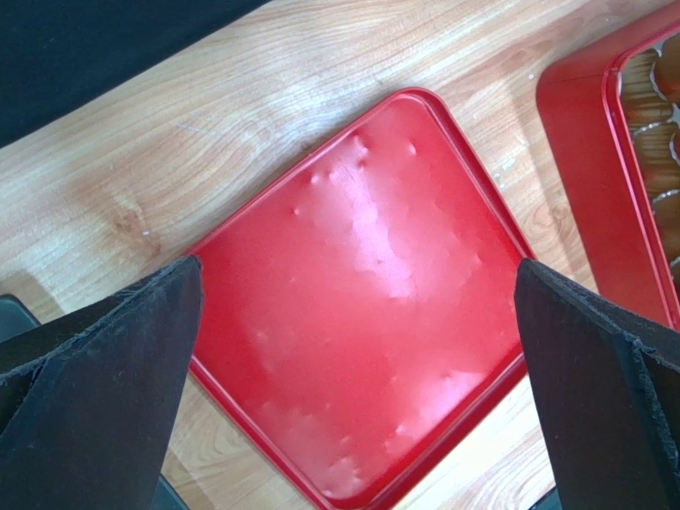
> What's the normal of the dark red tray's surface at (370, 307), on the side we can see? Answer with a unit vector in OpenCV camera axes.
x=0.34, y=0.18, z=-0.92
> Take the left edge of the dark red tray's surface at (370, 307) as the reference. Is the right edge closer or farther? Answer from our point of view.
farther
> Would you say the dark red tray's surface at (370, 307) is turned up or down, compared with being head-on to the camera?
down
